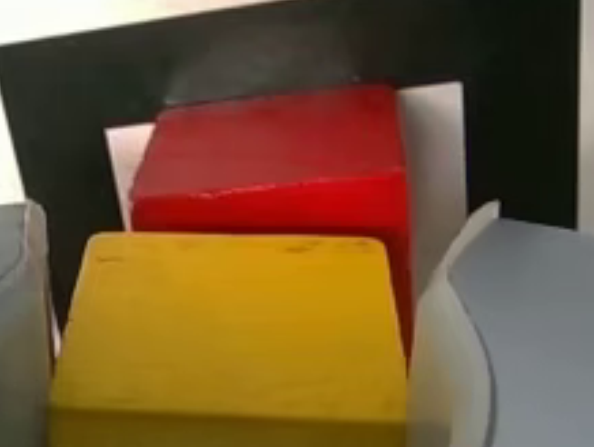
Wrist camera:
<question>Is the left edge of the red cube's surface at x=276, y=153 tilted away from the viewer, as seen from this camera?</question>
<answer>Yep.</answer>
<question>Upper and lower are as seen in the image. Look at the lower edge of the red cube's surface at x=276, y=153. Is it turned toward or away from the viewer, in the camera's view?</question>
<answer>Toward the viewer.</answer>
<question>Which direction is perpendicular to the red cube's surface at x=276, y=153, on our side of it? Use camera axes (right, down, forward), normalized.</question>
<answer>x=-0.09, y=-0.90, z=-0.42</answer>
